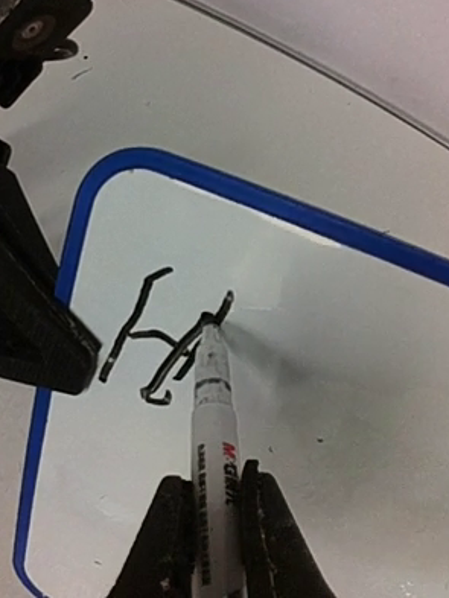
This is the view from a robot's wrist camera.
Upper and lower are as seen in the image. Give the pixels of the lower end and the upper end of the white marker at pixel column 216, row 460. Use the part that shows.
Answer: column 222, row 597 and column 210, row 323
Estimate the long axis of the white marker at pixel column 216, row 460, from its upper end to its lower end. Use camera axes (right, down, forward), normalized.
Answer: x=0.05, y=0.49, z=-0.87
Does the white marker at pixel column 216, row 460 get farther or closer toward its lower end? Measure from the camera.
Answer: Closer.
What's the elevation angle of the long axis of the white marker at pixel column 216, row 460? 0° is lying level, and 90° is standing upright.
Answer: 28 degrees.
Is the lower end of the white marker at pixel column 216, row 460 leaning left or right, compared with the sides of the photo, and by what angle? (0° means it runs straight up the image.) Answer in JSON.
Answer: {"direction": "right", "degrees": 3}
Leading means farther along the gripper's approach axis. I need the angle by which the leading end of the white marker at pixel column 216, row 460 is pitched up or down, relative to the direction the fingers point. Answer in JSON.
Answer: {"direction": "down", "degrees": 5}
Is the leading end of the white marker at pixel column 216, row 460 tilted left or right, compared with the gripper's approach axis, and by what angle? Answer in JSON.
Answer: {"direction": "left", "degrees": 2}
